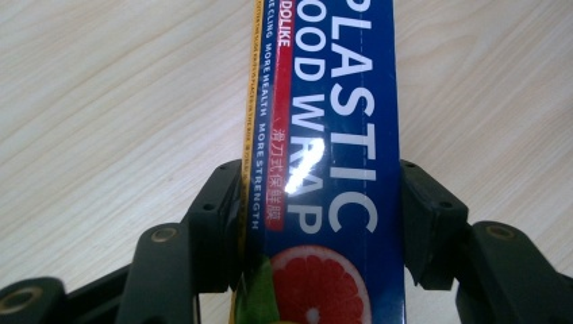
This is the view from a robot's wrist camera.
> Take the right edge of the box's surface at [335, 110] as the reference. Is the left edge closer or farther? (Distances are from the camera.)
Closer.
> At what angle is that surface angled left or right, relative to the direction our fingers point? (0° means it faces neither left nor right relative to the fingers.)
Right by 9 deg.
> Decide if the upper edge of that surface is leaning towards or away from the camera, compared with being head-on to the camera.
Away from the camera.
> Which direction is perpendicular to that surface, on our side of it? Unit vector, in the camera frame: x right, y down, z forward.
x=0.12, y=-0.33, z=-0.94
